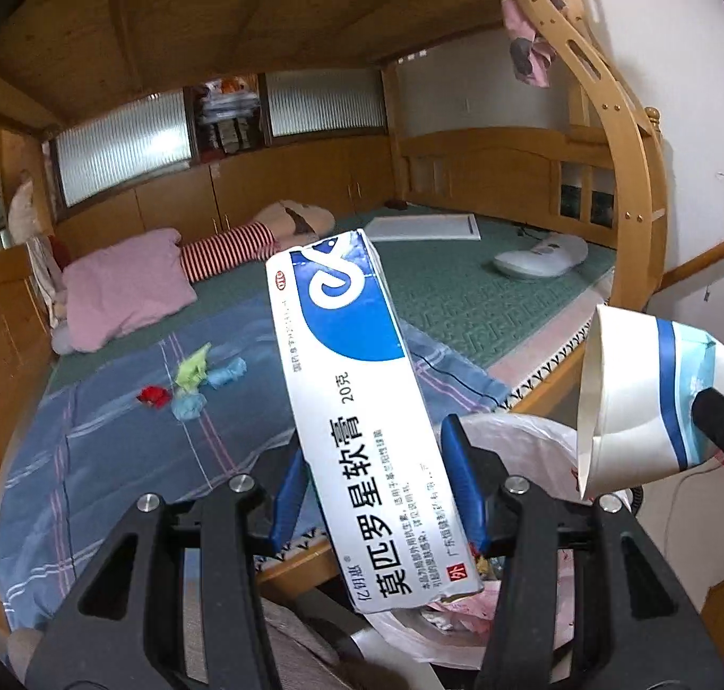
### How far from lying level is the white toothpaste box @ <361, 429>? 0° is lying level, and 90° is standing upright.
36°.

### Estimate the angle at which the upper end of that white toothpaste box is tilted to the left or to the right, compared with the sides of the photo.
16° left.

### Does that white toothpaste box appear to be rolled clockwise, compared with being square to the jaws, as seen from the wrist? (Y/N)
N

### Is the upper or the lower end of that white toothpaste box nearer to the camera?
Lower.

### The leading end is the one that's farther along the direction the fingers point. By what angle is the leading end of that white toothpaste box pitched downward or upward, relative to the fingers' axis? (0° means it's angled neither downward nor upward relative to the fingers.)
53° up.

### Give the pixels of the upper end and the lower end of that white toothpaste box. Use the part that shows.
<314, 240> and <417, 612>

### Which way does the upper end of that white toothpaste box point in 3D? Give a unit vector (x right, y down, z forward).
x=-0.25, y=-0.90, z=0.35

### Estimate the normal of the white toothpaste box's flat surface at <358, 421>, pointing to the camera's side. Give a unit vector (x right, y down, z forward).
x=-0.17, y=-0.31, z=-0.94

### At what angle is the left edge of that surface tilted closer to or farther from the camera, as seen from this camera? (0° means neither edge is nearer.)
10° farther.

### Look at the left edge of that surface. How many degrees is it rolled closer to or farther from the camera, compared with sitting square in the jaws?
8° farther.

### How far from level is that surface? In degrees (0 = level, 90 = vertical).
38°.

